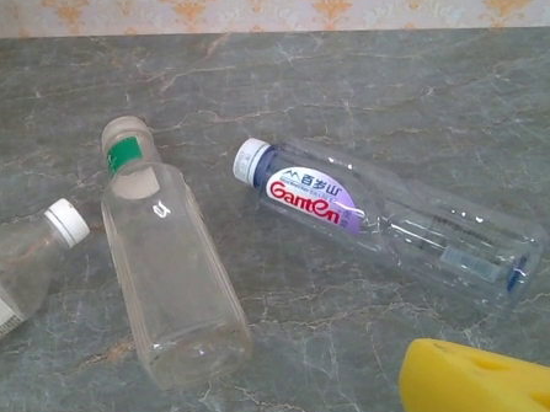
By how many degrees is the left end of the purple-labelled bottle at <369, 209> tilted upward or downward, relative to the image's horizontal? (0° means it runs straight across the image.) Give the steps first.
Ends: left <237, 153>; right <534, 278>
Result: up by 23°
